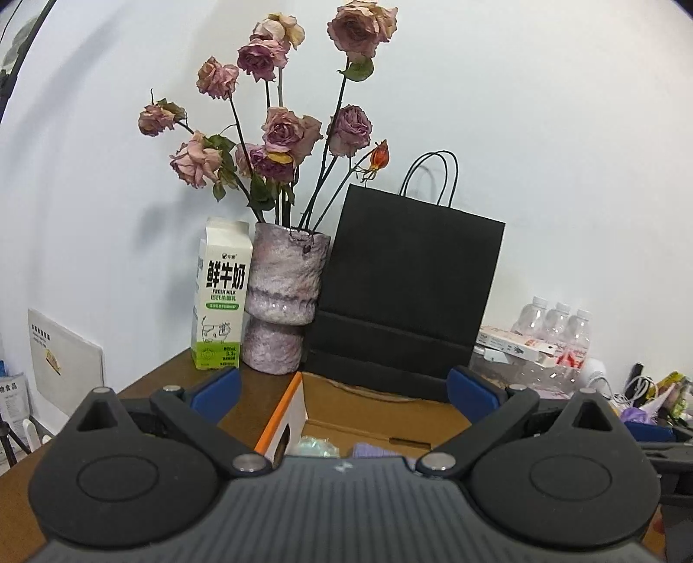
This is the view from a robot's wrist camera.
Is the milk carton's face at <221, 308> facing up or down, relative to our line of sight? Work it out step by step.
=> Normal (right, down, forward): x=0.53, y=0.21, z=-0.82
Result: down
